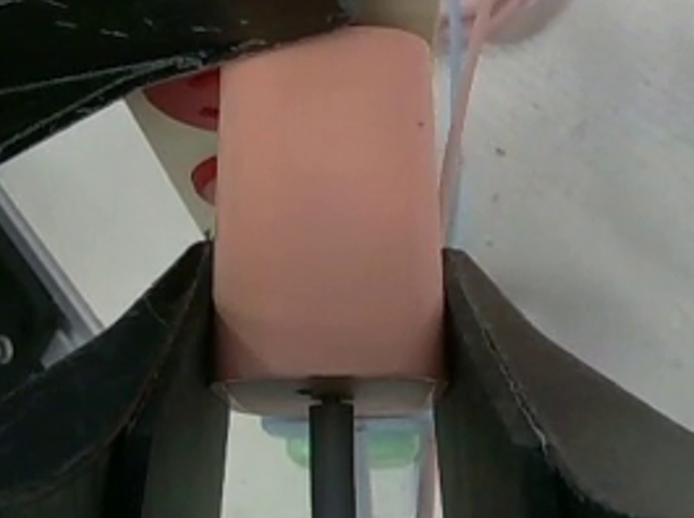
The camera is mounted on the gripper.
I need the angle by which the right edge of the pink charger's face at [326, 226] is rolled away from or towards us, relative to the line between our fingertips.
0°
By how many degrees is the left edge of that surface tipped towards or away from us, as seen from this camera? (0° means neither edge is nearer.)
1° away
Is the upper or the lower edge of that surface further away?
upper
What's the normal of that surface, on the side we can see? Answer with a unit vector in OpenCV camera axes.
x=0.00, y=-0.13, z=-0.99
